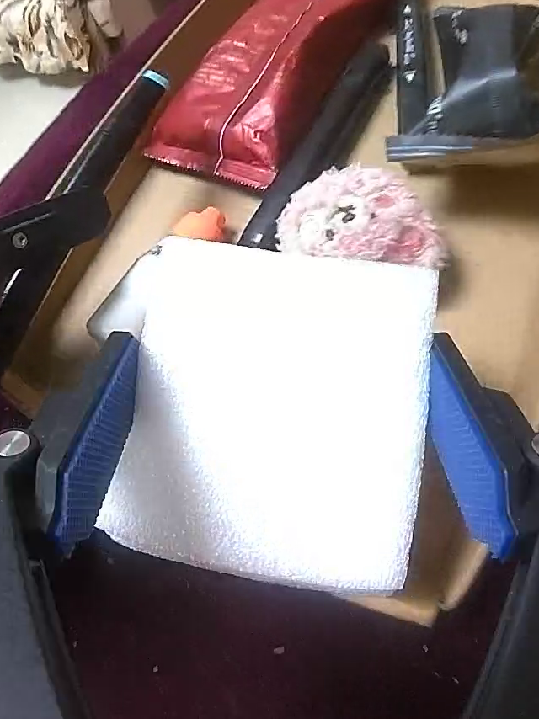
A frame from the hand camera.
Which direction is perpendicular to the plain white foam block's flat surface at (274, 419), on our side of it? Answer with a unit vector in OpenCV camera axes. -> (-0.15, -0.20, -0.97)
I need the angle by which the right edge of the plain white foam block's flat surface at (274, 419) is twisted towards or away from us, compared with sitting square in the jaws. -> 9 deg towards us
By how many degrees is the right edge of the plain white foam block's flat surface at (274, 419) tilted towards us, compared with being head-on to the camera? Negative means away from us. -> 8
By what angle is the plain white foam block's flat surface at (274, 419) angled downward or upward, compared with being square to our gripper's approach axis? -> 44 deg upward
